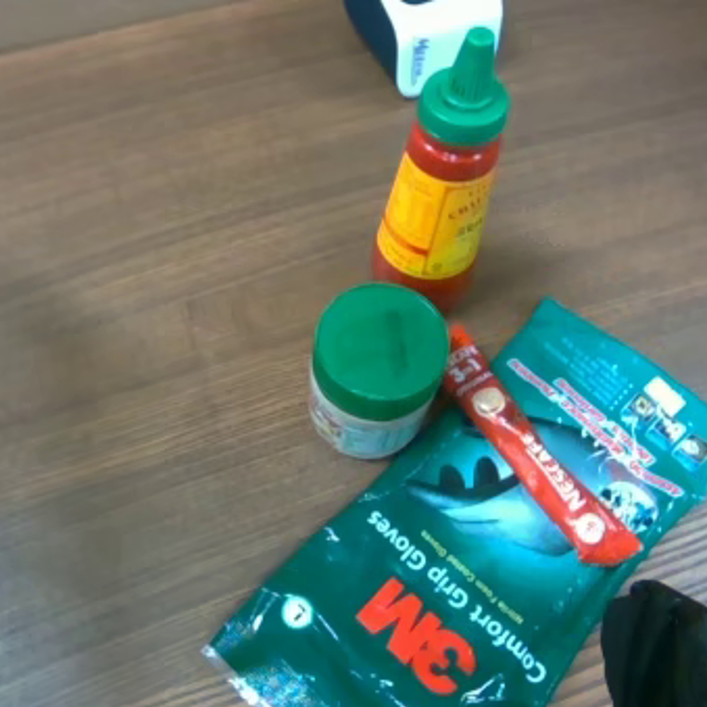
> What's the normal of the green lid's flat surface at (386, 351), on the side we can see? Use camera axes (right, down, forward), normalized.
[0.06, -0.46, -0.89]
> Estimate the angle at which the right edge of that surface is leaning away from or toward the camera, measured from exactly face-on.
Away by 6°.
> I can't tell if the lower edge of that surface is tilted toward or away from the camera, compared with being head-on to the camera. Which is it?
Toward.
